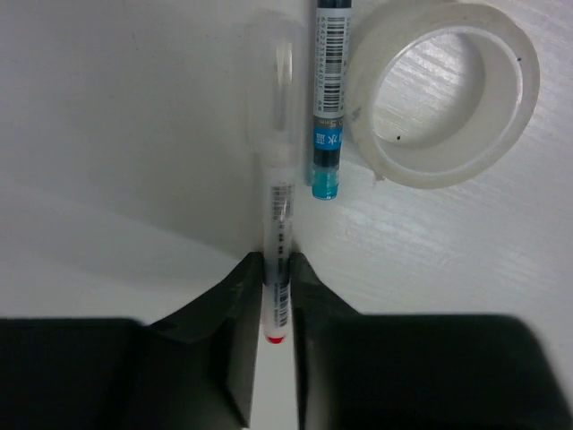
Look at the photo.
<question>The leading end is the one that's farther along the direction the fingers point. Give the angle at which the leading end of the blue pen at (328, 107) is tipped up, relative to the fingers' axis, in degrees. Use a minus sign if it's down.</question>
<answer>72</answer>
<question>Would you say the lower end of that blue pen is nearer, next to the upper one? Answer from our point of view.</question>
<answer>no</answer>
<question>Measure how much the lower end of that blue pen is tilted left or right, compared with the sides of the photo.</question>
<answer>left by 2 deg</answer>
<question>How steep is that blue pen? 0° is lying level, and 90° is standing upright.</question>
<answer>1 deg</answer>
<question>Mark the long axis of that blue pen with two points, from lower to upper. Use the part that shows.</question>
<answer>(325, 199) and (332, 0)</answer>
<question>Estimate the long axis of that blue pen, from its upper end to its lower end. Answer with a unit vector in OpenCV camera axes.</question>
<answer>x=0.02, y=0.85, z=0.52</answer>
